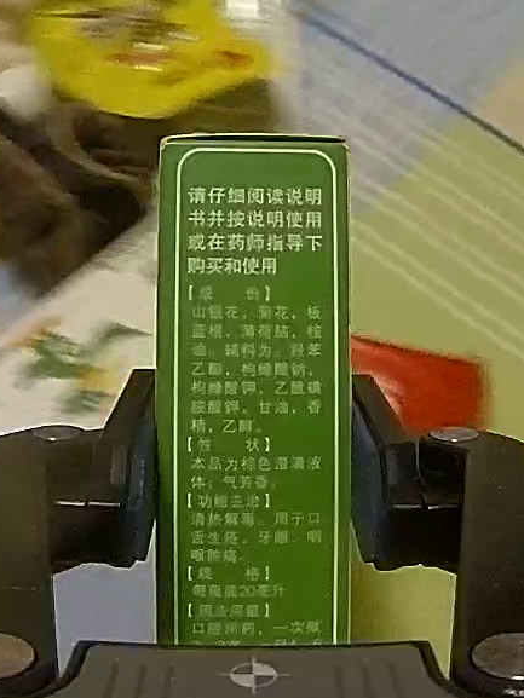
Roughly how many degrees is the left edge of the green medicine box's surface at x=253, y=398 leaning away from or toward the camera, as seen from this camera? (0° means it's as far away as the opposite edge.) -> toward the camera by 3 degrees
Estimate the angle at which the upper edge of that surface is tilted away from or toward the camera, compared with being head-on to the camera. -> 0 degrees
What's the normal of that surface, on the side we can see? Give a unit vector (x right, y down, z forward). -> (0.06, -0.05, -1.00)
